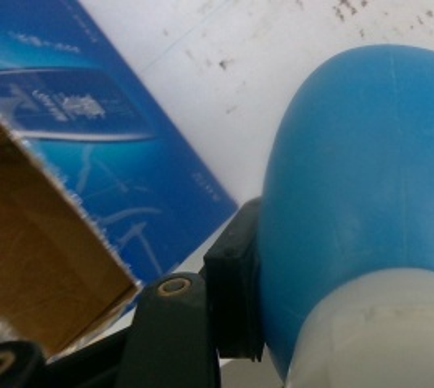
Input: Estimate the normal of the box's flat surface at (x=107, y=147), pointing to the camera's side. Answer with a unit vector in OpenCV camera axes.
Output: [0.74, -0.53, -0.41]
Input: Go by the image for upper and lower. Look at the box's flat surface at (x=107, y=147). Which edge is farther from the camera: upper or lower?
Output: The upper edge
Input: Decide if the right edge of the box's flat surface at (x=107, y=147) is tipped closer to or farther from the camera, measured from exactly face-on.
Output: Farther from the camera
